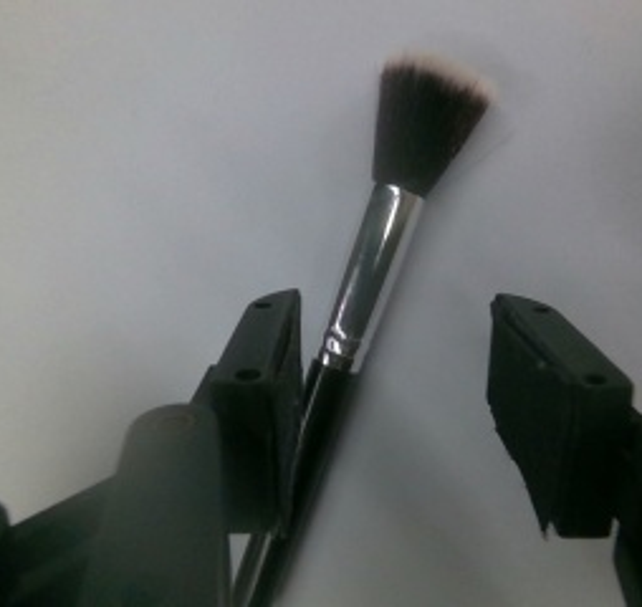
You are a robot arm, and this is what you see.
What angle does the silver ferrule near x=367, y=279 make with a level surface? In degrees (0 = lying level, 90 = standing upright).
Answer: 3°
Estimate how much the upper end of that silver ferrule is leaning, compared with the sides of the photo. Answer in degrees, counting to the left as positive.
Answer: -20
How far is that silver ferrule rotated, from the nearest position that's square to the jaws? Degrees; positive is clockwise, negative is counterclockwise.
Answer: 19
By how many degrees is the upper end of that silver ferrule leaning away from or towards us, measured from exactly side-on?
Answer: towards us by 6°
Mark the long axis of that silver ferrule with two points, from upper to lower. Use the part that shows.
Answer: x=400, y=188 and x=336, y=369
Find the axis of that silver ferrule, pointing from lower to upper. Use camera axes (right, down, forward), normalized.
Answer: [0.32, -0.93, -0.18]
